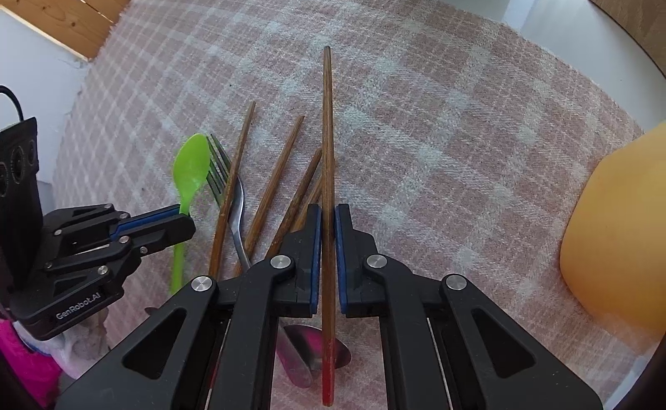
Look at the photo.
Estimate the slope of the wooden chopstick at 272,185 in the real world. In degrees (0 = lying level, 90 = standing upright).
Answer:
1 degree.
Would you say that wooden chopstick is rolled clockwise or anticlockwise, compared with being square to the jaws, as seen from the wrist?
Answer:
Clockwise.
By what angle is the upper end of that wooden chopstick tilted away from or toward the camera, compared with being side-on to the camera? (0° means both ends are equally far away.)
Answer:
6 degrees toward.
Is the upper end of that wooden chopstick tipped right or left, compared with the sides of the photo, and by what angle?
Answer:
22 degrees right.
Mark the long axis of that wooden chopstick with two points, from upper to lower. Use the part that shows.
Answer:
302,115 and 245,257
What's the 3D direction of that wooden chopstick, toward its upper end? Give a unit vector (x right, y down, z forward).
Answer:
(0.37, -0.93, -0.07)
